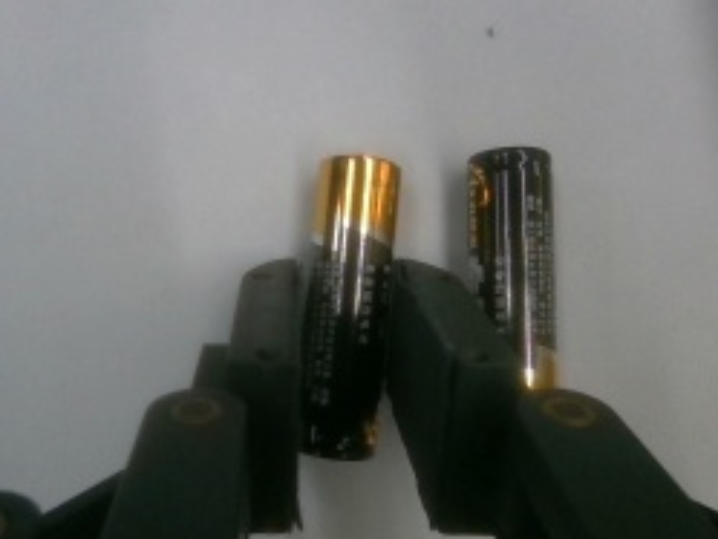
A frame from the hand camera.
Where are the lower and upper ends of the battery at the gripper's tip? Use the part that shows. (337, 458) and (355, 156)
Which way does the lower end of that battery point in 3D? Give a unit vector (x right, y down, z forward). (-0.06, 1.00, -0.07)
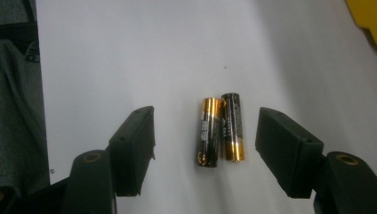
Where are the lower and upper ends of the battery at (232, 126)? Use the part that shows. (234, 161) and (231, 93)
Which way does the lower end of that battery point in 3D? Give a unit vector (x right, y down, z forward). (-0.01, 0.97, -0.23)
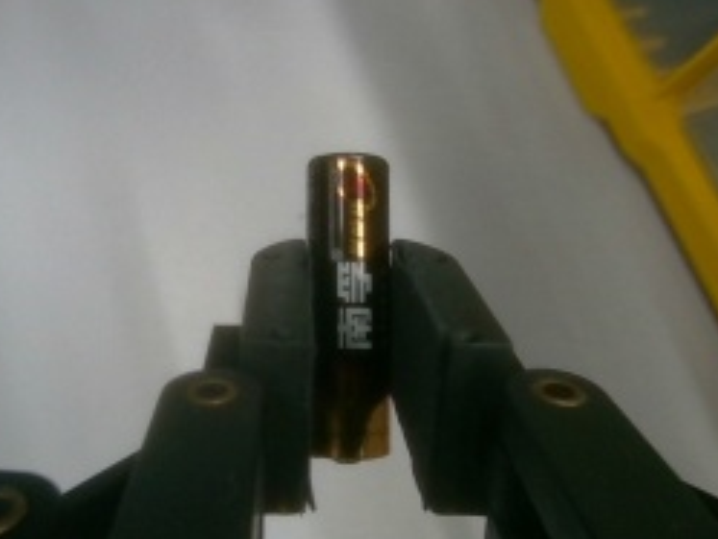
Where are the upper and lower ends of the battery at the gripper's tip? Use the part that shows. (353, 154) and (351, 460)
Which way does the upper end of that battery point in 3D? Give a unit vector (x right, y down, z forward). (0.01, -0.99, -0.15)
